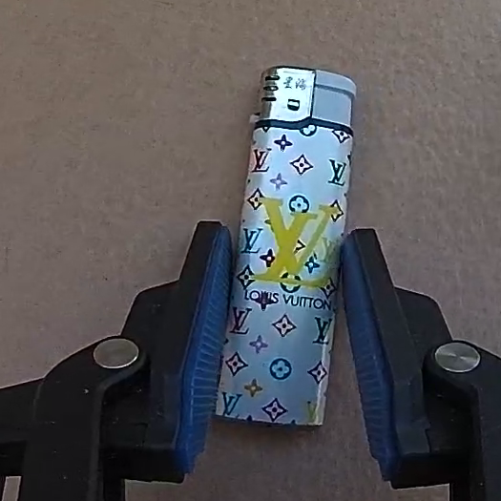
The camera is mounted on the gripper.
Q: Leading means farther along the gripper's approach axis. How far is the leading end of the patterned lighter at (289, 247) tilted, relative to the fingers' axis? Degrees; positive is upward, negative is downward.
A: 48
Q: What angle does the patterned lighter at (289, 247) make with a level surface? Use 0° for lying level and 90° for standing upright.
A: 0 deg.
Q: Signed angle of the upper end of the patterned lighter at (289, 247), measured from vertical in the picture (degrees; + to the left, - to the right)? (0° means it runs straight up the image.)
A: -7
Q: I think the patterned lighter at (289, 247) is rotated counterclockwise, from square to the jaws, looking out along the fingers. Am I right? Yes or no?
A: No.
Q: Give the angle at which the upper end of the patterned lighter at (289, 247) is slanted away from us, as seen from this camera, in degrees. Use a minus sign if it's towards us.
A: 13
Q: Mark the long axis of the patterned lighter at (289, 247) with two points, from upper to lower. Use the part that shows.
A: (309, 69) and (268, 423)
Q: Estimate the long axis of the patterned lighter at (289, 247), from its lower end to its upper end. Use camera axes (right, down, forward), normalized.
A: (0.13, -0.97, 0.19)
